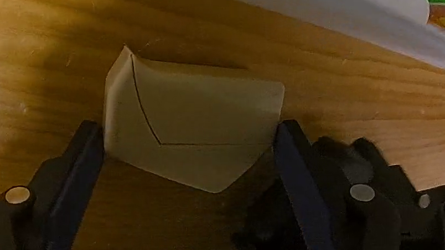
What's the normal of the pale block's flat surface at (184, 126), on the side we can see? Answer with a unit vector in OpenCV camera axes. x=0.28, y=0.48, z=-0.83
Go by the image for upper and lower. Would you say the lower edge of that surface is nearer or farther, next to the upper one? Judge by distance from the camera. Farther.
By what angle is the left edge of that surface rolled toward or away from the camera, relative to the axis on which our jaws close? 10 degrees toward.
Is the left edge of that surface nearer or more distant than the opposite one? Nearer.
